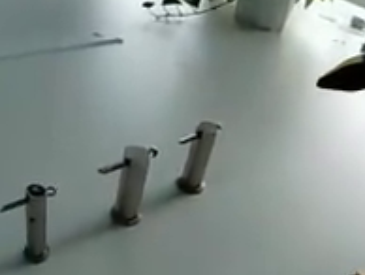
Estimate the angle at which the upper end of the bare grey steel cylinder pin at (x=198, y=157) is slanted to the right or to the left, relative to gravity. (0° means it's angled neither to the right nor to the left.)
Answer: right by 1 degree
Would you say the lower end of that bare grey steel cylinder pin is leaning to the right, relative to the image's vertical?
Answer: nope
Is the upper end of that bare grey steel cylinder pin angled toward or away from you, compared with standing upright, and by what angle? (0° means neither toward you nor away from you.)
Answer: away by 6 degrees
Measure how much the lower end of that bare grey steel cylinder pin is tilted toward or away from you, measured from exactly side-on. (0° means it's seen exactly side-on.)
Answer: away by 28 degrees
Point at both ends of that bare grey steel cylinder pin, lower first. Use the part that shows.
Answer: (x=187, y=193) and (x=209, y=120)
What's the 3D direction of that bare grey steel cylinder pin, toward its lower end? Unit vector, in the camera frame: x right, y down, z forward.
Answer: (-0.24, 0.87, 0.43)
